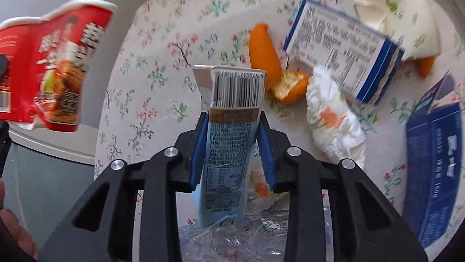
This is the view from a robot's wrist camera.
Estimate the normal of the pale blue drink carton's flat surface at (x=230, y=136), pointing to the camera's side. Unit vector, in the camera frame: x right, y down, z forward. (0.28, 0.39, -0.88)
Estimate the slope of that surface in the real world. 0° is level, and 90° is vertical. 50°
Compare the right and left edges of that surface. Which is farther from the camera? right
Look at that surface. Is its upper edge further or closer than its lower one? closer
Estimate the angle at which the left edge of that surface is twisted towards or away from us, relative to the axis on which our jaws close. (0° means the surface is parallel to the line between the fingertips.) towards by 16°
